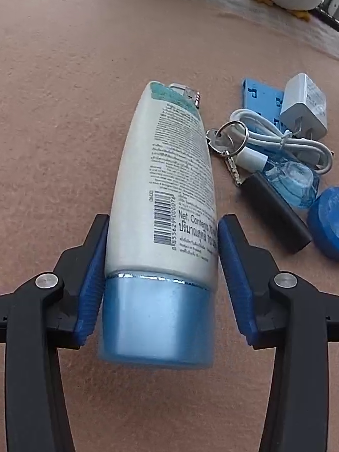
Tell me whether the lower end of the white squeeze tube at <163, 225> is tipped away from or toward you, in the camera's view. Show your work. Ends: lower <152, 366>; upper <174, 82>
Axis, upper to lower (right, down, forward): x=-0.06, y=0.88, z=-0.47
Result: toward
